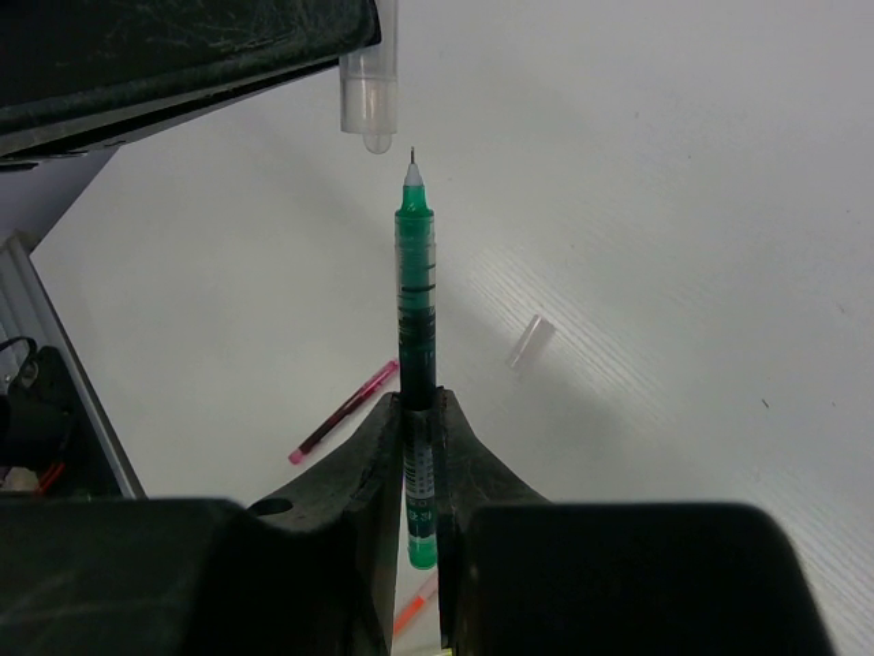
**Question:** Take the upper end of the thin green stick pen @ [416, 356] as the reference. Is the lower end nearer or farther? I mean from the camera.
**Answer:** Farther.

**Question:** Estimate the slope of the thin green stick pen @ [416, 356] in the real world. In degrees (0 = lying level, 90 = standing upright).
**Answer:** 33°.

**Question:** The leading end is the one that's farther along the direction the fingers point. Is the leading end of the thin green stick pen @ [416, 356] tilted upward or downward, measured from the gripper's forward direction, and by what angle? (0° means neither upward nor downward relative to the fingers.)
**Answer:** 60° upward.

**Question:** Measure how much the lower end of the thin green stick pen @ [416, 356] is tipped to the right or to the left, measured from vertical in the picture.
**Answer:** 1° to the right.

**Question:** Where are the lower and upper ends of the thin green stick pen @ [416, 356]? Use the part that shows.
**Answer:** [419, 568] and [414, 151]

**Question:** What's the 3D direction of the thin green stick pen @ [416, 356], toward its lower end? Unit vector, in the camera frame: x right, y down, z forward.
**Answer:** (0.00, 0.94, 0.34)

